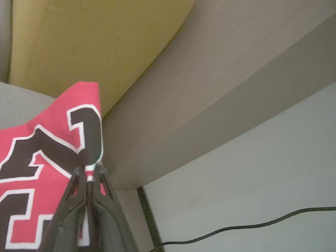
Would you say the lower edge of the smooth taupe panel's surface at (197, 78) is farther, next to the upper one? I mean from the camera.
nope

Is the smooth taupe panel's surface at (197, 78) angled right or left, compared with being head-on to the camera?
left

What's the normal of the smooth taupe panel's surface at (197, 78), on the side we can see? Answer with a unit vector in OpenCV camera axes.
x=-0.61, y=-0.14, z=-0.78

